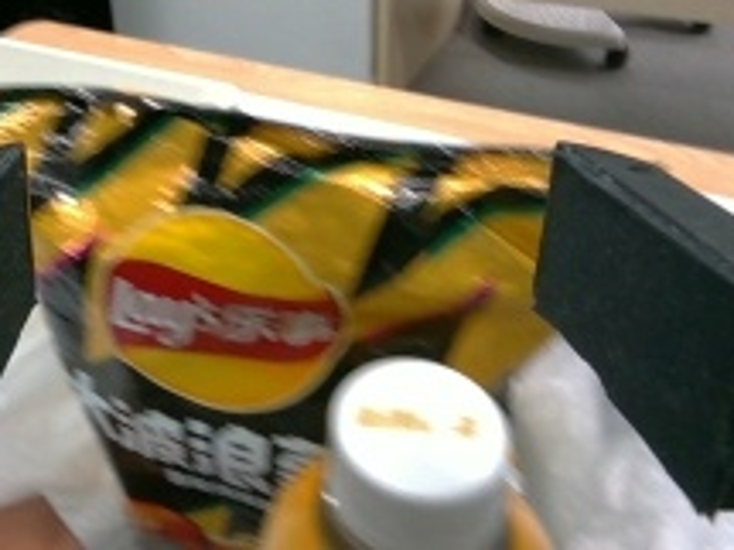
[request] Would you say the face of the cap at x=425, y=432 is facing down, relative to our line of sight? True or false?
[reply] false
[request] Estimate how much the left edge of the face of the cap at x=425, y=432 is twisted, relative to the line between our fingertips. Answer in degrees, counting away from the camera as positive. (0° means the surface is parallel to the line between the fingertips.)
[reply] 7
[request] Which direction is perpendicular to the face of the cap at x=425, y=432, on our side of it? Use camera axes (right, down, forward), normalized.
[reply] (0.01, -0.69, -0.72)
